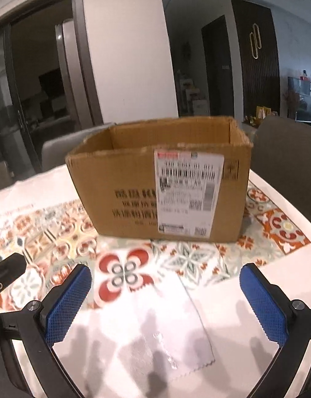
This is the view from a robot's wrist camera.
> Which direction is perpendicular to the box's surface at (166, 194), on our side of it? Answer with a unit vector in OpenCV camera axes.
x=-0.22, y=0.60, z=-0.77
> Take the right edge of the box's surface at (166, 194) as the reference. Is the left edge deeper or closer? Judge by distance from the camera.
Deeper
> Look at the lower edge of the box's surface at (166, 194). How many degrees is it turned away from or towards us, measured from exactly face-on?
Away from us by 36°
